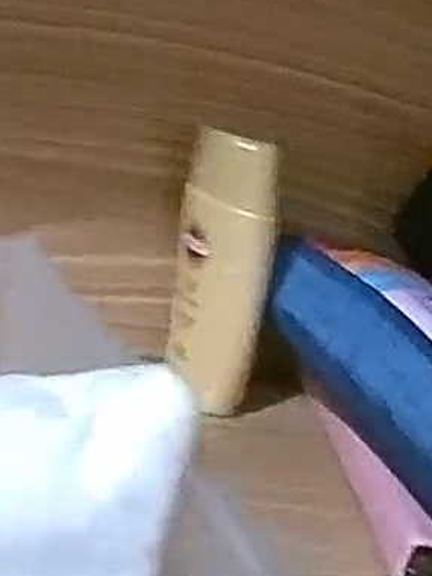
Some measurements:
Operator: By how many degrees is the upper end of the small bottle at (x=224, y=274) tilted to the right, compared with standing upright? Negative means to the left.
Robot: -2
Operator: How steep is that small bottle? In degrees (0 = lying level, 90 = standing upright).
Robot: 88 deg
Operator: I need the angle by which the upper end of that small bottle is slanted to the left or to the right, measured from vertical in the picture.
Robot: right by 6 deg
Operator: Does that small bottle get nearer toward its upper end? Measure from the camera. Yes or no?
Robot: yes
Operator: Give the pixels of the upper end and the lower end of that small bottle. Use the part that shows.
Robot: (x=235, y=132) and (x=205, y=416)
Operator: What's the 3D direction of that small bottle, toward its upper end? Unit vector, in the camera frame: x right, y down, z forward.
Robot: [0.16, -0.95, -0.27]
